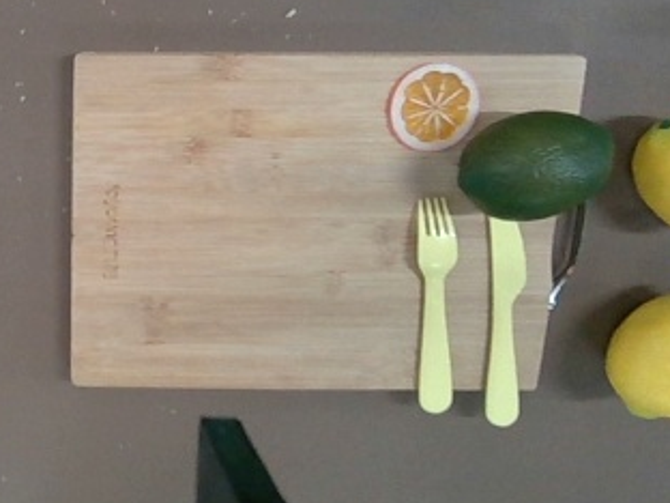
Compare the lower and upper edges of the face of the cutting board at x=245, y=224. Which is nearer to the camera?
The upper edge.
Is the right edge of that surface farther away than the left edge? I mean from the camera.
Yes.
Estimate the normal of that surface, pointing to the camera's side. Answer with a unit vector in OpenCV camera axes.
x=0.30, y=0.35, z=-0.89
